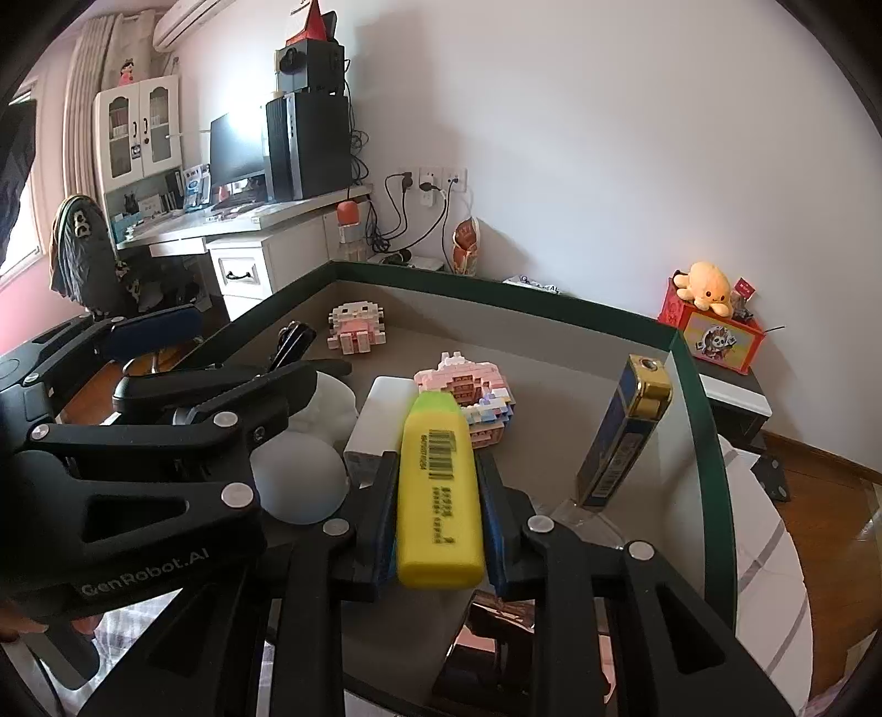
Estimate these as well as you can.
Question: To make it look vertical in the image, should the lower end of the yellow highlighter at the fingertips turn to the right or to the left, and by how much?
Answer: turn it to the left by 3°

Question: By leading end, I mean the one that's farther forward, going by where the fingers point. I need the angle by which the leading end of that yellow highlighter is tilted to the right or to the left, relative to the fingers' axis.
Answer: to the left by 2°

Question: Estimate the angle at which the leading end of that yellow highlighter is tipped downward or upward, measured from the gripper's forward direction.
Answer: upward by 20°

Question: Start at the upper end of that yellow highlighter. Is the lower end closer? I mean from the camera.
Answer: yes

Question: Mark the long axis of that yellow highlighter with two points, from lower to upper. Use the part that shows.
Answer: (444, 589) and (433, 390)

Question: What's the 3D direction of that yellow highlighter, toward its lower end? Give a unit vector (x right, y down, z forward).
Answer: [0.05, 0.52, -0.85]

